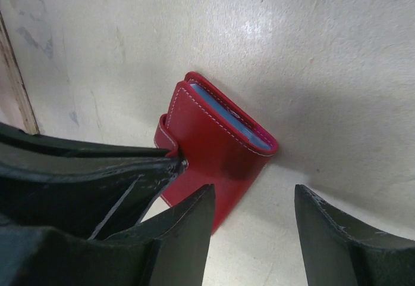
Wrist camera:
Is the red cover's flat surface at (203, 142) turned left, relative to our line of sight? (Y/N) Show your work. Normal (right, down, forward): x=-0.62, y=0.35, z=-0.70
Result: Y
